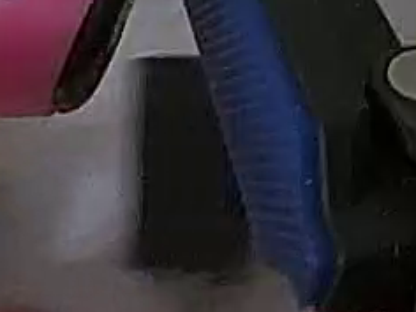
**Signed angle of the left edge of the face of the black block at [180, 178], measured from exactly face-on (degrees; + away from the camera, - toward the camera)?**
7

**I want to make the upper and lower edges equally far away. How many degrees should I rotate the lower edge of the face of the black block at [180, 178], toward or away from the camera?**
turn it 6° away from the camera

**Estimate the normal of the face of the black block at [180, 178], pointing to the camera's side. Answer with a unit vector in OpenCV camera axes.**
x=-0.10, y=-0.13, z=-0.99

